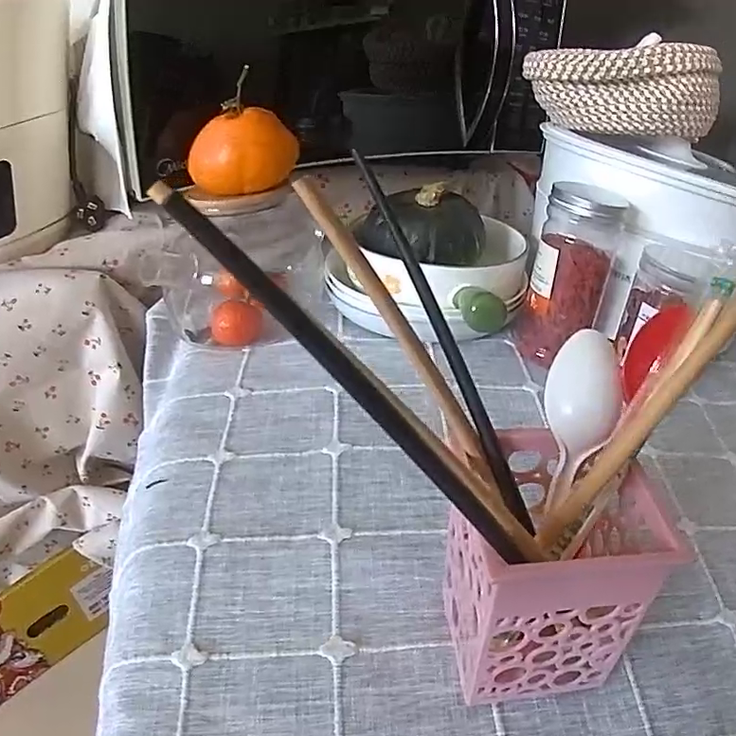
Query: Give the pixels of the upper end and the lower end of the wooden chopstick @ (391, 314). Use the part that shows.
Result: (297, 177) and (480, 456)
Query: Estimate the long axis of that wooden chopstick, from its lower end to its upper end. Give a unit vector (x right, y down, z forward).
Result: (-0.54, -0.80, -0.28)
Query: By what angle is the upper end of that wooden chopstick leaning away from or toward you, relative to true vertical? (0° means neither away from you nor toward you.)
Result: 11° away
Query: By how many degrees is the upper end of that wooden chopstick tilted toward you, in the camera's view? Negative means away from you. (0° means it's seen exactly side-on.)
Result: 14
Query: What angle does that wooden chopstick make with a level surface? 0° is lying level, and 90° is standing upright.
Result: 55°
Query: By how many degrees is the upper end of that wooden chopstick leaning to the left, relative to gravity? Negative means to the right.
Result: 34
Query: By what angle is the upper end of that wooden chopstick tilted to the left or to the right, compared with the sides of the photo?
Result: 33° left
